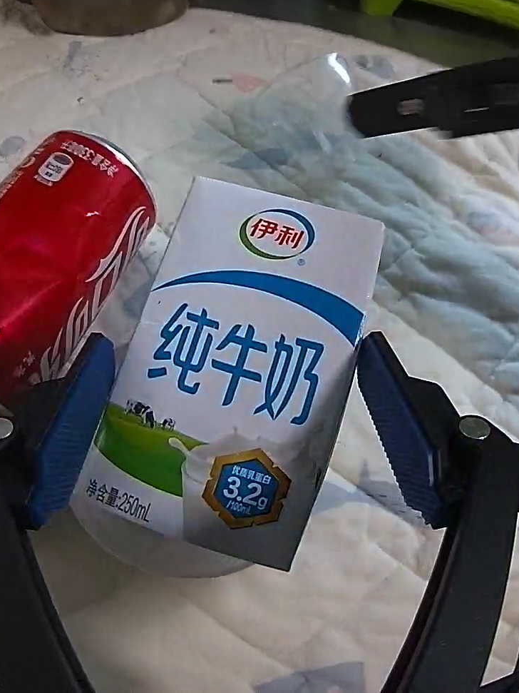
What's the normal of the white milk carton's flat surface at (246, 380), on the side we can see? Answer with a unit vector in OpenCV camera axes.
[0.00, -0.22, -0.98]
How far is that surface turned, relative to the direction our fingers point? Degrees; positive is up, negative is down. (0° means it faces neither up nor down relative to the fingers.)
44
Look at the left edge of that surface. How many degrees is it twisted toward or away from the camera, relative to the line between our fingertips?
3 degrees away from the camera
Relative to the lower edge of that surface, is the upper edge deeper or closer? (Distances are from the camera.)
Deeper
